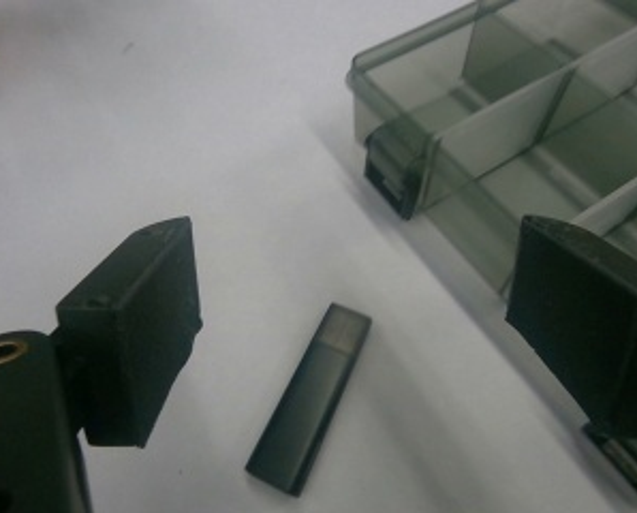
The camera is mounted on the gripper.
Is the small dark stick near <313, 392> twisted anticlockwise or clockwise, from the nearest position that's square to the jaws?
clockwise
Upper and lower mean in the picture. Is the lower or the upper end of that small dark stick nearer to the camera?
lower
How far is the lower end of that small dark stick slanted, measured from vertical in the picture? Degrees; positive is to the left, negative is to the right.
24
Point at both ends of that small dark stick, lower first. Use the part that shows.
<272, 485> and <350, 308>
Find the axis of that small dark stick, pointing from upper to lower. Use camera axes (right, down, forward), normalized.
[-0.41, 0.80, -0.44]
